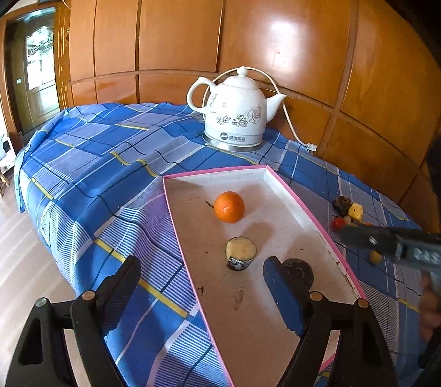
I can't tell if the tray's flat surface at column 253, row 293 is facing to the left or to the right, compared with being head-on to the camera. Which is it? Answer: right
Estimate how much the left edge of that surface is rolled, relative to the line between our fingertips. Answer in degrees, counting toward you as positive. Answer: 3
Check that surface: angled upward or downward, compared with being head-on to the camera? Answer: up
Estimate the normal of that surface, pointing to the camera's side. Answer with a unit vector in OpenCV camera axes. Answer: (0.14, -0.75, -0.65)
